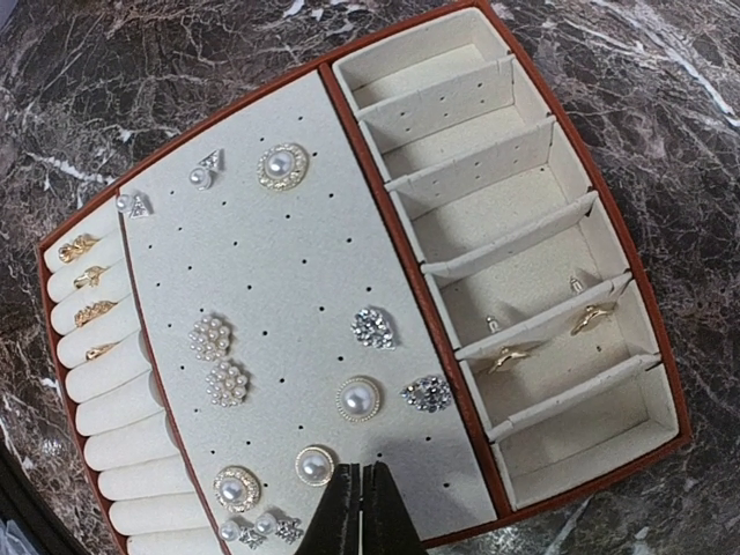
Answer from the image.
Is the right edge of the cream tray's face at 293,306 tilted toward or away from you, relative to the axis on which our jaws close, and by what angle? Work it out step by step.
Normal (right, down, forward): (-0.20, -0.10, -0.97)
Line between the fingertips: (1.00, -0.01, 0.02)
Result: Toward by 13°.
